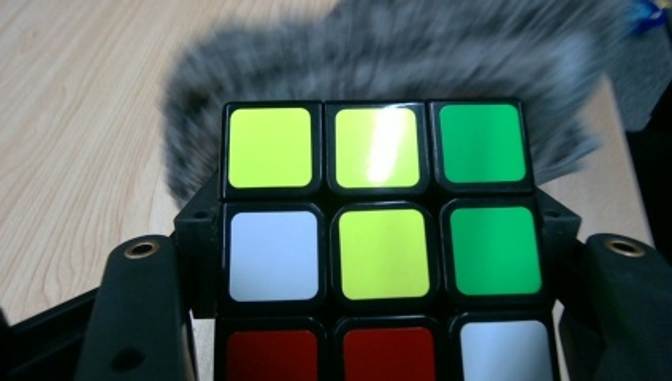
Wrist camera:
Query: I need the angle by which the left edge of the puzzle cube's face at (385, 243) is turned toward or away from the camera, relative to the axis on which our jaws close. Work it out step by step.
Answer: Normal (right, down, forward): (-0.01, -0.21, -0.98)
Line between the fingertips: (1.00, 0.00, 0.00)
Result: 0°
